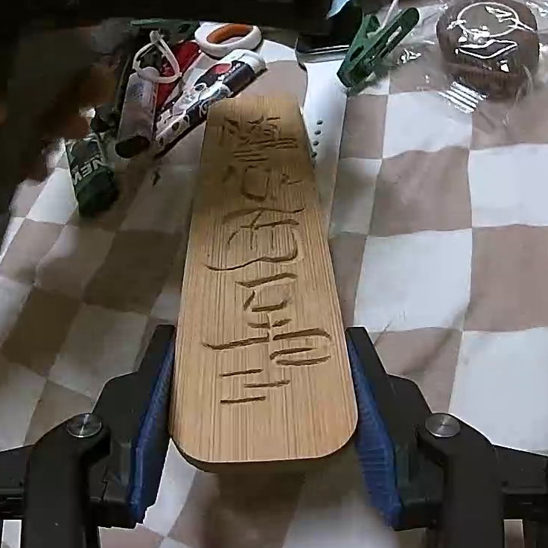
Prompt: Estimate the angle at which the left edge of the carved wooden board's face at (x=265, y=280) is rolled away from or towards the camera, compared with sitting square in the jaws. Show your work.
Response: Normal (right, down, forward): [-0.04, -0.62, -0.78]
Line between the fingertips: [1.00, 0.00, 0.03]
Result: 4 degrees away

